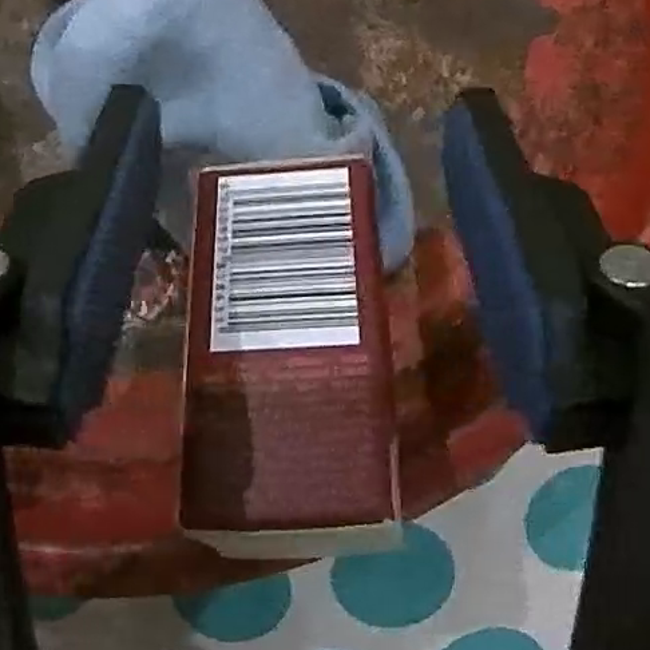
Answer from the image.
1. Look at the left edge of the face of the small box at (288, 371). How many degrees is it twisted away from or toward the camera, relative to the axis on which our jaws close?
7 degrees away
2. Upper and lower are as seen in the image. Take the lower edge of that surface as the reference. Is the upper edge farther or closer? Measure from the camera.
farther
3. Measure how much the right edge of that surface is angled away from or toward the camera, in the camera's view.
8 degrees toward
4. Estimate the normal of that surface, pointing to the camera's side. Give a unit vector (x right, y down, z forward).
(-0.09, -0.40, -0.91)
